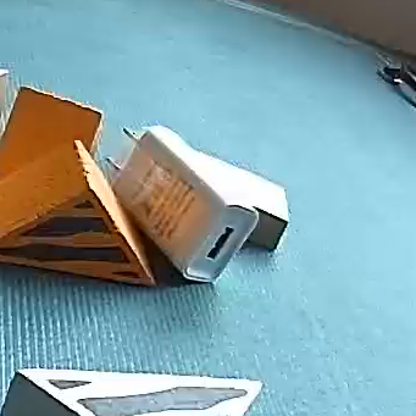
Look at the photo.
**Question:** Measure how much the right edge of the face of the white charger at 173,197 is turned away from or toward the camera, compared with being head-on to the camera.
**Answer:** 34° toward

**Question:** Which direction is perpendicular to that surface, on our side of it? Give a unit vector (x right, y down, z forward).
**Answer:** (-0.51, -0.15, -0.85)

